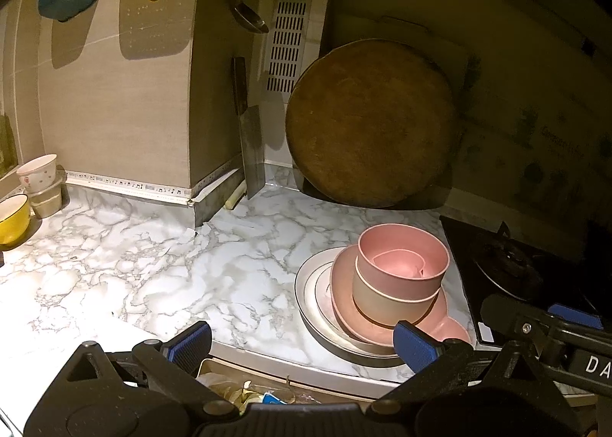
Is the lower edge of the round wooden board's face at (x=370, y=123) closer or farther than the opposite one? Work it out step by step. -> Normal (right, down, forward): x=0.04, y=0.55, z=-0.84
Result: Farther
